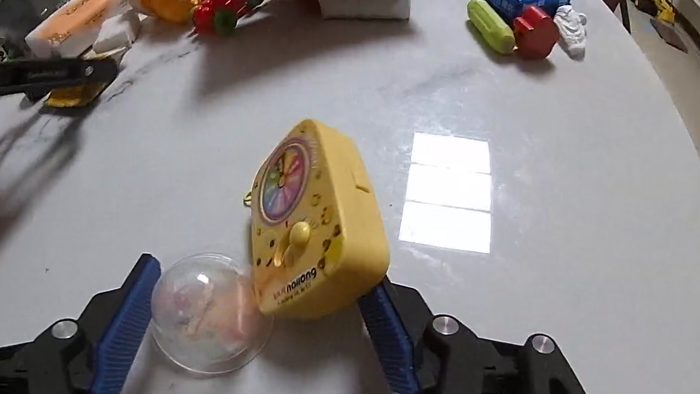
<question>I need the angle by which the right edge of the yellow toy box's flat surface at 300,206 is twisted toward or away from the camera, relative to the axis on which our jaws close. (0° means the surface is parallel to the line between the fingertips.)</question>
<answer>toward the camera by 59°</answer>
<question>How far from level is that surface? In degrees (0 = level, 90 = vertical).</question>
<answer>45°</answer>
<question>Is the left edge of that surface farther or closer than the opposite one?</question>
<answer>farther</answer>
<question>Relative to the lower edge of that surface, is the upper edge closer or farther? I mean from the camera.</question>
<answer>farther</answer>
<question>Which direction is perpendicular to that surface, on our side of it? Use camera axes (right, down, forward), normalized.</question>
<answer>(-0.72, -0.28, -0.64)</answer>
